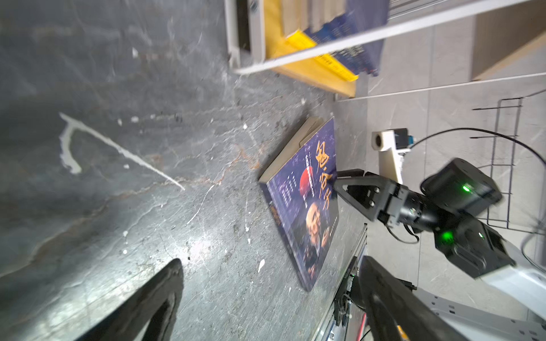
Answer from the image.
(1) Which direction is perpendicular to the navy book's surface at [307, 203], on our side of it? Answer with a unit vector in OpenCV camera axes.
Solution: [0.78, 0.14, -0.61]
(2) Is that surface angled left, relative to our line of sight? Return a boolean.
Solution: False
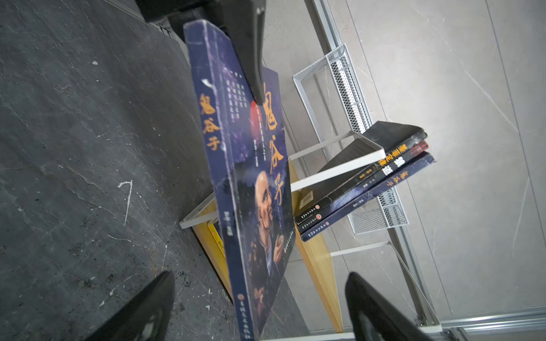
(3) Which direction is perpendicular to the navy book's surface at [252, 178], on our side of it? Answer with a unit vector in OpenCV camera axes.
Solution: [0.96, -0.03, -0.28]
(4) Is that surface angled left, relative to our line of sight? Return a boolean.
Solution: False
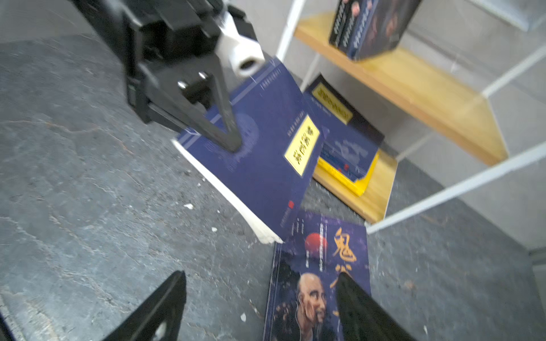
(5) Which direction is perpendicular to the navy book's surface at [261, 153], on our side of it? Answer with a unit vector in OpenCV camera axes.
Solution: [0.65, -0.26, -0.72]
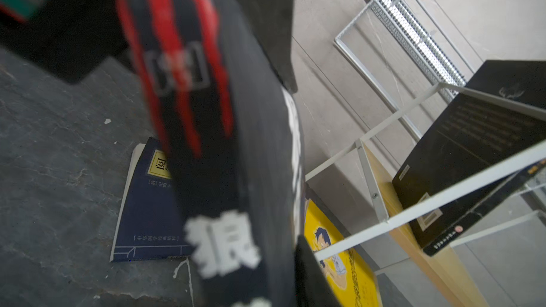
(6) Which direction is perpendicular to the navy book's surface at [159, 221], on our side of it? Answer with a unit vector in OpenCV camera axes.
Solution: [0.72, -0.48, -0.51]
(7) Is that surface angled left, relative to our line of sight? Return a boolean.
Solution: False
